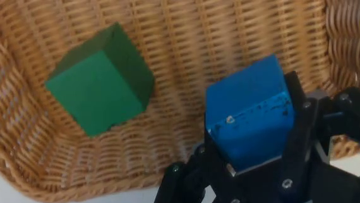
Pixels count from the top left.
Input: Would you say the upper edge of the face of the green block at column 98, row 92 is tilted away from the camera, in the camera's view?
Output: No
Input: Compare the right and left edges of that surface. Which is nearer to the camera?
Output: The right edge
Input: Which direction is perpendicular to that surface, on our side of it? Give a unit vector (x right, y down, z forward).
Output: (-0.09, 0.47, -0.88)
